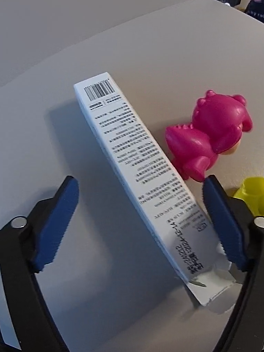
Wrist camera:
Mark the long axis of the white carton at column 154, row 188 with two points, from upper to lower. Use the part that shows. column 91, row 75 and column 220, row 296
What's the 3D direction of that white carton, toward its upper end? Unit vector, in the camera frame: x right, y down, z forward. (-0.45, -0.84, 0.30)
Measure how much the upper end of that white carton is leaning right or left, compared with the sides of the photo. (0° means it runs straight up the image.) 30 deg left
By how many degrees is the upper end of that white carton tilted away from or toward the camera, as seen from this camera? 18 deg away
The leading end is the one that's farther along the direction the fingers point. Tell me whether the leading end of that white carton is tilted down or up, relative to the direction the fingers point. up
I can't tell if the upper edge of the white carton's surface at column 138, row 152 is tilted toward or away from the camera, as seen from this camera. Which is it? away
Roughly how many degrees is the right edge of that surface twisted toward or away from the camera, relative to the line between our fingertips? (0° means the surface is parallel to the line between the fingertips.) 0 deg
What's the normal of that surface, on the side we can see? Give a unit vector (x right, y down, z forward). (-0.03, -0.36, -0.93)
